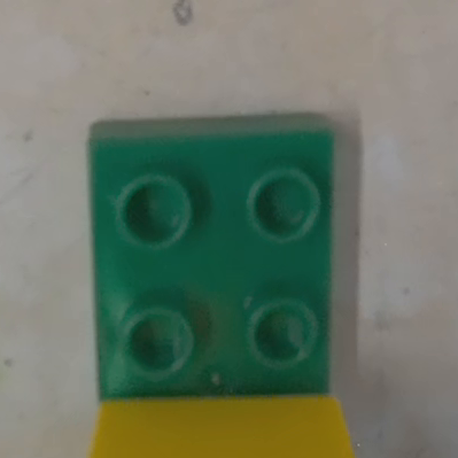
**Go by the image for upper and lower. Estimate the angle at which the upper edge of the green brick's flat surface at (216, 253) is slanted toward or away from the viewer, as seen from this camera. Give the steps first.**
Normal (right, down, forward): x=0.05, y=0.32, z=-0.95
Result: 20° toward the viewer

